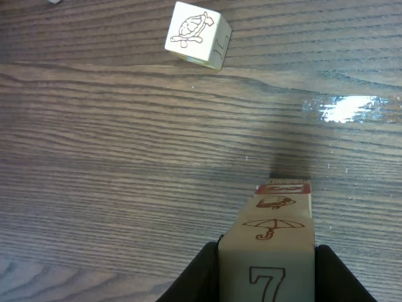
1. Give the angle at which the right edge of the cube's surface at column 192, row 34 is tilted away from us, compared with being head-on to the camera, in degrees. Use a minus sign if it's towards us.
-21
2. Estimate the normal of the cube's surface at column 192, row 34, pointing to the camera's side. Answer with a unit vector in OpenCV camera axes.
x=-0.33, y=0.07, z=-0.94
